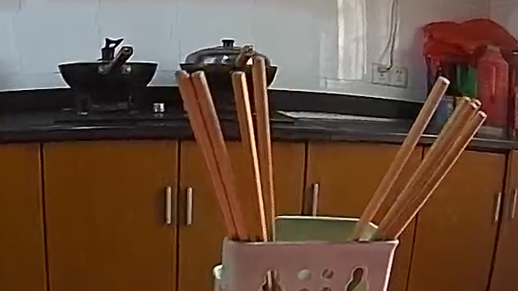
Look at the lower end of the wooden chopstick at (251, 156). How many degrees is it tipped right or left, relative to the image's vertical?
Right by 8 deg.
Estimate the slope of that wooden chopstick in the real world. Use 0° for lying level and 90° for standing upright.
63 deg.
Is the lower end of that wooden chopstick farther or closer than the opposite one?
Farther.
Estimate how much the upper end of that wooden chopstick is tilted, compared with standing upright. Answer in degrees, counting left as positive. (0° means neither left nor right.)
10
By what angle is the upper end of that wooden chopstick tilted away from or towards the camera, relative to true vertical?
Towards the camera by 25 deg.
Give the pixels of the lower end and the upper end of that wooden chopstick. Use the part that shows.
(261, 241) and (239, 71)
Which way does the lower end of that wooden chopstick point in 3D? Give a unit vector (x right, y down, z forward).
[0.10, 0.85, 0.52]
